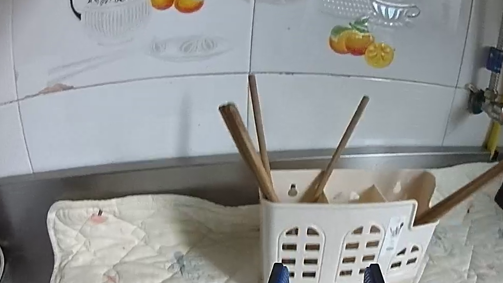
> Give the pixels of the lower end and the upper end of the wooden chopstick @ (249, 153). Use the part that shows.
(275, 202) and (224, 103)
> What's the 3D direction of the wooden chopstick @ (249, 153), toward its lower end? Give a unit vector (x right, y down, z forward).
[0.37, 0.75, 0.55]
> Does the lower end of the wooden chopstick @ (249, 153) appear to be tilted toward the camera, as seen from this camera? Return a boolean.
False
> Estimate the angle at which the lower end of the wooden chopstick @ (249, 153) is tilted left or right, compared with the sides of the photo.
Right by 27 deg
